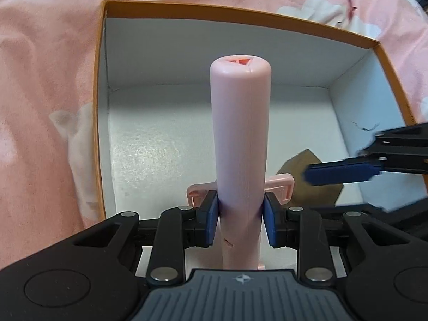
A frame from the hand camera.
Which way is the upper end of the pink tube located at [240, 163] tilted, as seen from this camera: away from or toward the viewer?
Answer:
toward
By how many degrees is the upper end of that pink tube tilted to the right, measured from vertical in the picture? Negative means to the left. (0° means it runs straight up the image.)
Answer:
0
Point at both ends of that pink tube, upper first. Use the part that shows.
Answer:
[240, 55] and [241, 269]
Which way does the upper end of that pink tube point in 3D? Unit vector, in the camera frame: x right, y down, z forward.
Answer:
x=-0.04, y=-0.92, z=-0.39
